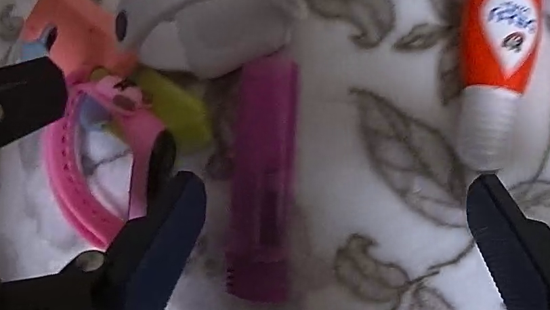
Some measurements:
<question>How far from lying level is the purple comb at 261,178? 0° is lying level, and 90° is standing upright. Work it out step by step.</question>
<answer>Ends: upper 270,52; lower 256,302
Axis, lower to upper (right, down, forward): (0.06, -0.99, 0.09)
Up: (-0.26, -0.09, -0.96)
Result: 1°</answer>
